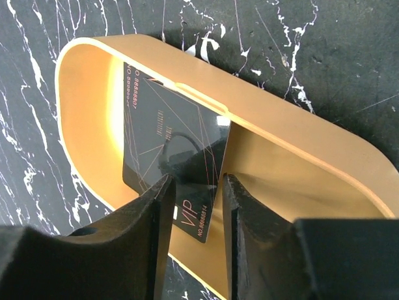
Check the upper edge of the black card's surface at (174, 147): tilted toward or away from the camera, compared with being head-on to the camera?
toward
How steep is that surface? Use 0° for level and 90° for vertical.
1 deg
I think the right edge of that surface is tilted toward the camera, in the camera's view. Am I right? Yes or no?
yes
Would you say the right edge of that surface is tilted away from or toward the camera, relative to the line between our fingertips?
toward
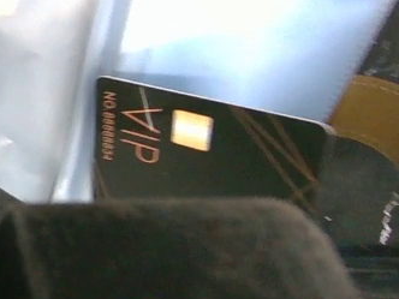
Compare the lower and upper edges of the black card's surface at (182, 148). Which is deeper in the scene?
lower
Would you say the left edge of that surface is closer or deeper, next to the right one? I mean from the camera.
deeper
